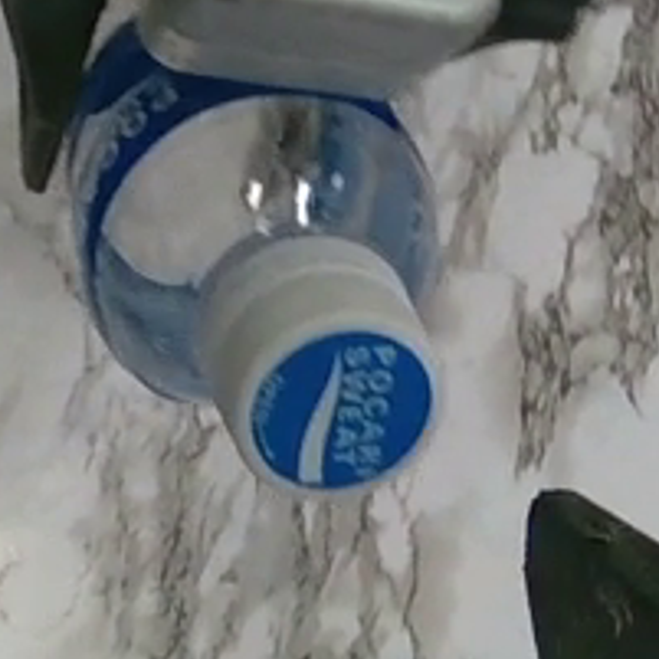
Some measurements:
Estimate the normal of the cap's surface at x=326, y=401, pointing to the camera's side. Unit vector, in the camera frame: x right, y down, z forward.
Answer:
x=0.24, y=0.44, z=-0.87
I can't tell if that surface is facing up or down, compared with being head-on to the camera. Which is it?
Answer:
down
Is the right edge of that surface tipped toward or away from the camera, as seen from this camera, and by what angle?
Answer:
away from the camera by 16°
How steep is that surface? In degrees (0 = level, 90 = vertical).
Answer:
26°
